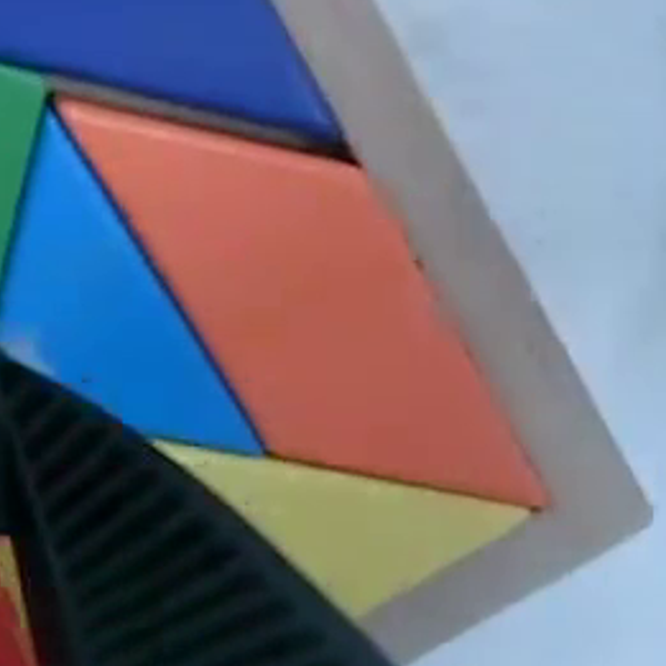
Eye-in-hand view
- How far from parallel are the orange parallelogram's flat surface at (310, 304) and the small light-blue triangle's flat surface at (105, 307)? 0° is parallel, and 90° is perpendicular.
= 2°
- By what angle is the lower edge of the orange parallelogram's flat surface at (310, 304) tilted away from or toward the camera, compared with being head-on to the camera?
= 19° away from the camera
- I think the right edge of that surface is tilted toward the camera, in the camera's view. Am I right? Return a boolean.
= false
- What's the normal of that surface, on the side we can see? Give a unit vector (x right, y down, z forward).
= [0.30, 0.34, -0.89]
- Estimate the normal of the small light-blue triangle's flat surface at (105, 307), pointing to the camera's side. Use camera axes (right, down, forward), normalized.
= [0.26, 0.34, -0.90]
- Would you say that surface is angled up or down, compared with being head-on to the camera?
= down
